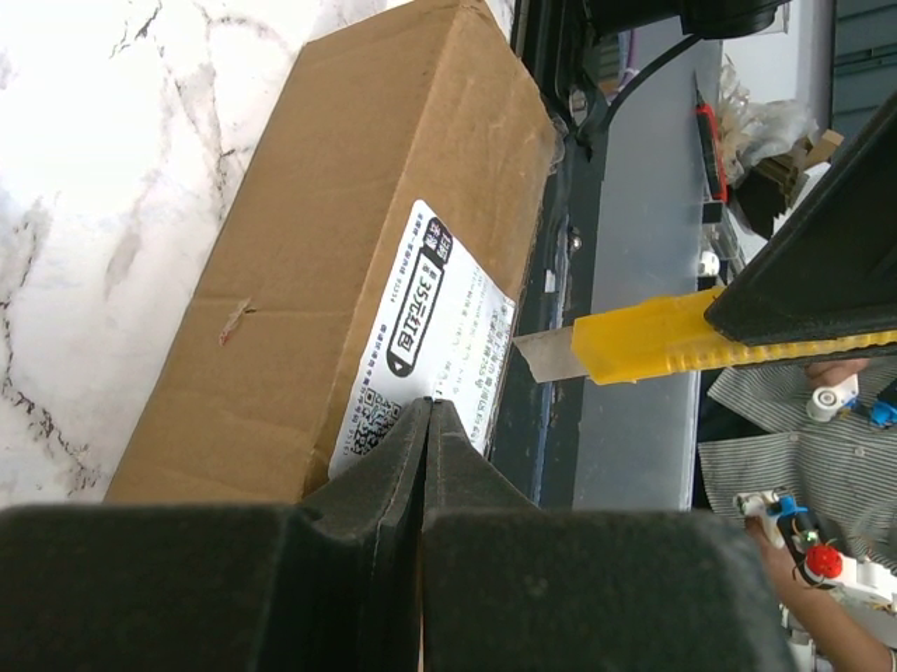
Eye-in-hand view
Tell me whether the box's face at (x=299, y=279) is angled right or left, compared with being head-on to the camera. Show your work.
Normal (right, down, forward): x=-0.52, y=-0.39, z=-0.76
Result: Left

